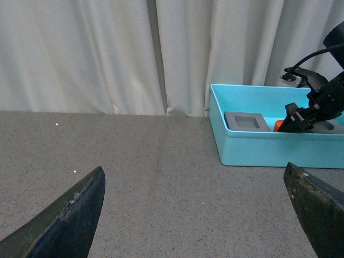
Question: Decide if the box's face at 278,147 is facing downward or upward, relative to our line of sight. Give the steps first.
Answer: Normal (right, down, forward): [-0.02, 0.63, -0.77]
Result: downward

